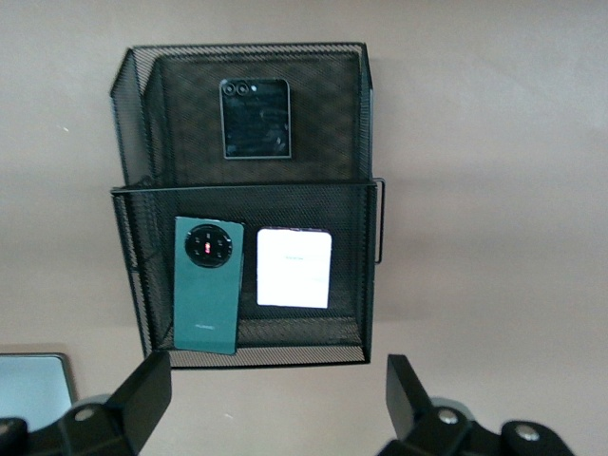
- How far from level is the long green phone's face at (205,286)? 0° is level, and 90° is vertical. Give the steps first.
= Normal (right, down, forward): (-0.05, 0.27, -0.96)
Up: (0.01, 0.30, -0.96)
Result: 4°.
